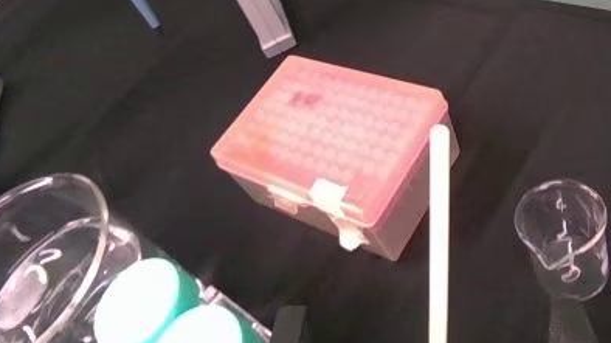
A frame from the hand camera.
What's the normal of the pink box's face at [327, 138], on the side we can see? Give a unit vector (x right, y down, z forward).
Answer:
[-0.41, -0.55, -0.73]
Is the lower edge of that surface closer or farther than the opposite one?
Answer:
closer
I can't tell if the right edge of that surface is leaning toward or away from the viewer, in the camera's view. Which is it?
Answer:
toward
